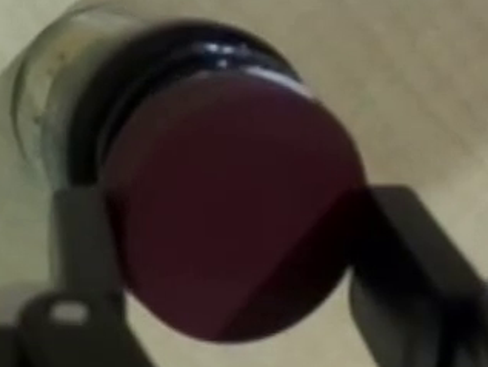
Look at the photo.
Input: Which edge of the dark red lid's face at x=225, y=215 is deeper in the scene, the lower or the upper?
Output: the lower edge
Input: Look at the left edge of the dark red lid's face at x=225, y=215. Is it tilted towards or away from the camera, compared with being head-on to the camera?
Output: towards the camera
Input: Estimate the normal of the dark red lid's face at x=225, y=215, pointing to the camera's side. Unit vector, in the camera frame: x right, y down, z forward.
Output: x=0.27, y=0.23, z=-0.93
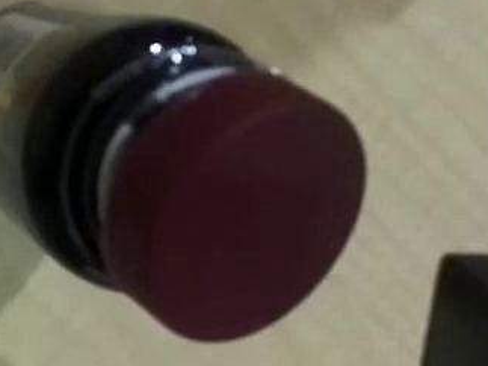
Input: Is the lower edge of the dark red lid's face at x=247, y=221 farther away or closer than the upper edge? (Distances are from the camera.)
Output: farther away
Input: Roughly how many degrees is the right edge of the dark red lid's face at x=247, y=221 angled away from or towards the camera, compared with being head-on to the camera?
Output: 35° away from the camera
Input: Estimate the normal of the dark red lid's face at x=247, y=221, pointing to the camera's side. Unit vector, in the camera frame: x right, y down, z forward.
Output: x=0.54, y=0.33, z=-0.78
